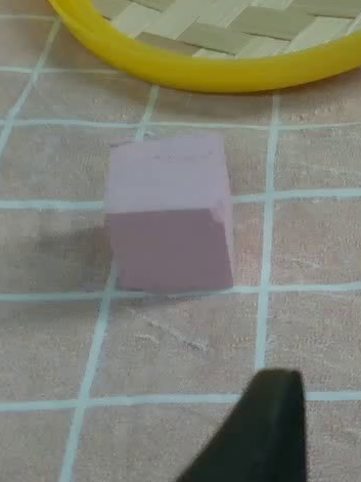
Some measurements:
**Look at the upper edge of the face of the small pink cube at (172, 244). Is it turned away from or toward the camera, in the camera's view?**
toward

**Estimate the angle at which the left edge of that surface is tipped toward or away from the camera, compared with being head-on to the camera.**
9° away

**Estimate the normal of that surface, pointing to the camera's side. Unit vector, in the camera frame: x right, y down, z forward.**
x=-0.11, y=0.72, z=-0.68

